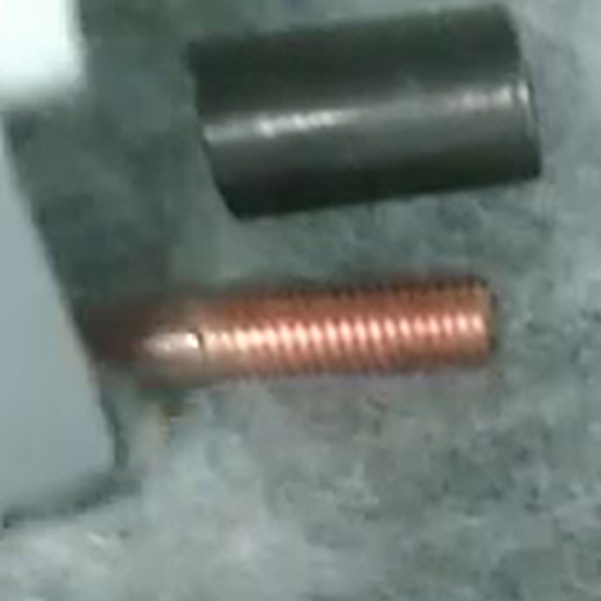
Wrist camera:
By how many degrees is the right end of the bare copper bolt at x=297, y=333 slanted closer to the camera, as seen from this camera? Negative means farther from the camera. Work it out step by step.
Ends: right x=495, y=322; left x=84, y=344
Axis, left to right (right, down, forward): x=0.99, y=-0.10, z=-0.12
Result: 7
